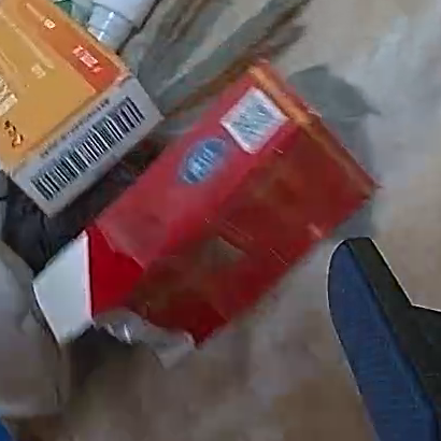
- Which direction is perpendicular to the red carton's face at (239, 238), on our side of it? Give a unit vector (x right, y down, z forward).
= [0.48, 0.68, -0.56]
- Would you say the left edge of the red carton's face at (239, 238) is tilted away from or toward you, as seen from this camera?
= Toward.
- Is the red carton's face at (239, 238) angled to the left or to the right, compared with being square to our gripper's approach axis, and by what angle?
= 26 degrees right.
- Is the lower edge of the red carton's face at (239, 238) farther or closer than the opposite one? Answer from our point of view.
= Farther.
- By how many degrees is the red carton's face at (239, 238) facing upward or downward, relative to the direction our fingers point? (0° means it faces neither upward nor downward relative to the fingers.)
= 21 degrees down.
